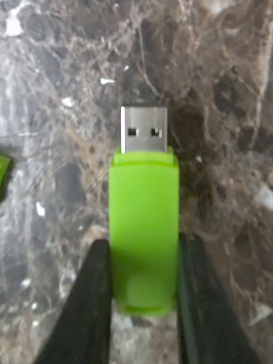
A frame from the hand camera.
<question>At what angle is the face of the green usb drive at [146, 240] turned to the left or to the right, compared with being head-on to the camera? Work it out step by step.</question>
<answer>Normal (right, down, forward): [-0.06, 0.41, -0.91]
Result: 2 degrees to the left</answer>
